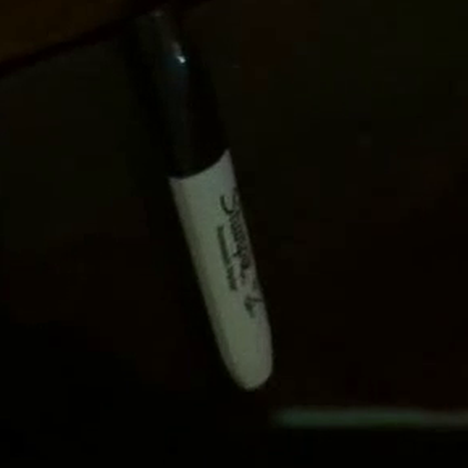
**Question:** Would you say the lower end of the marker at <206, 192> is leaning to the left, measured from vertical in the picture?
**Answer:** Nope.

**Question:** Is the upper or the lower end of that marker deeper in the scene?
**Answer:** Lower.

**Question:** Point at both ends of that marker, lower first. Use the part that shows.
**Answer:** <258, 387> and <158, 9>

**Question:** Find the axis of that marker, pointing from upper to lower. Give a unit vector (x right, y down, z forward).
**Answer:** x=0.19, y=0.78, z=0.60

